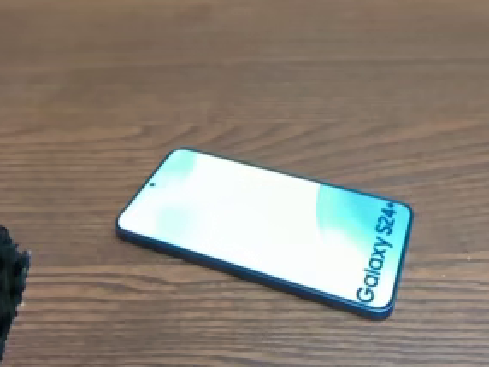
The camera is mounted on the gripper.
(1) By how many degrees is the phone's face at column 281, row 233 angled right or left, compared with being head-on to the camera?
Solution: Left by 1 deg.
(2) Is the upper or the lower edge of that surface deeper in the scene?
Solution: Upper.
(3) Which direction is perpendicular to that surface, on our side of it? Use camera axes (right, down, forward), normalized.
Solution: (-0.05, -0.71, -0.70)
